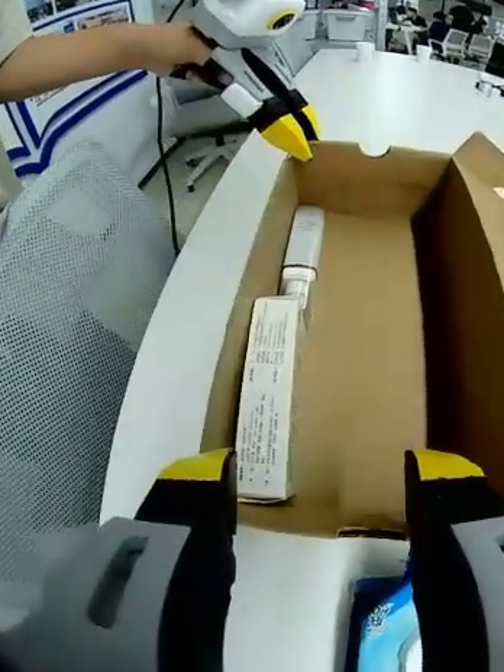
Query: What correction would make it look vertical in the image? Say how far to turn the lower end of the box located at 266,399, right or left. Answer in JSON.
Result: {"turn": "right", "degrees": 4}
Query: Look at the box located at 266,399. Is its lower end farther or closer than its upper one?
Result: closer
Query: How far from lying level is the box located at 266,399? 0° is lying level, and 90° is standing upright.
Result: 0°
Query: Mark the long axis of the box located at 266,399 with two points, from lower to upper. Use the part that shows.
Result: 261,501 and 275,296
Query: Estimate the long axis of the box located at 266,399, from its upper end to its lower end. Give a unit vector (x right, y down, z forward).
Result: (-0.11, 0.89, -0.45)
